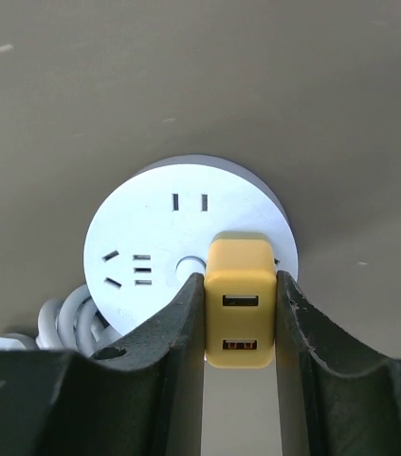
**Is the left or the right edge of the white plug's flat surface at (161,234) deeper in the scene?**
the left edge

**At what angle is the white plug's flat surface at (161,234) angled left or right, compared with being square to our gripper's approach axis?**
3 deg left

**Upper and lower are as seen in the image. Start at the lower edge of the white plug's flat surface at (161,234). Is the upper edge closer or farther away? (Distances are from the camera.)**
closer

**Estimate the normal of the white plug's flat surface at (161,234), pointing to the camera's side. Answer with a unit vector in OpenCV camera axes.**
(-0.16, 0.30, -0.94)

